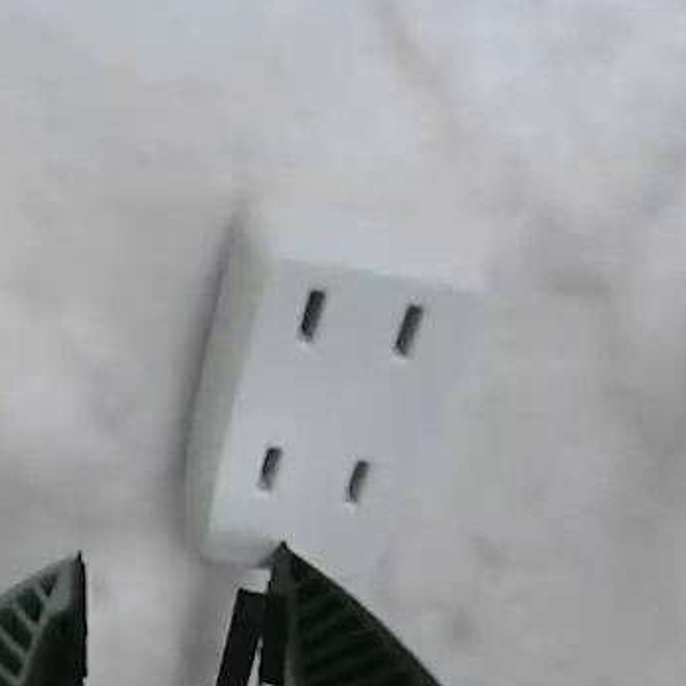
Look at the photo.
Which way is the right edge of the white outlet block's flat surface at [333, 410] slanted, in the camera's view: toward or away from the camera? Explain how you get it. Normal (right, down, forward): [0.26, 0.38, -0.89]
Result: away
